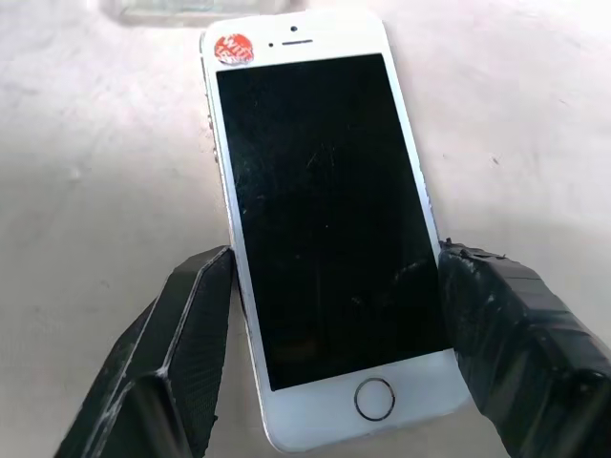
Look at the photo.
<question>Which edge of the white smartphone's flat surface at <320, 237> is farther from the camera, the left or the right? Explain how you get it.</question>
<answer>Normal (right, down, forward): (0.12, -0.22, -0.97)
Result: Right.</answer>
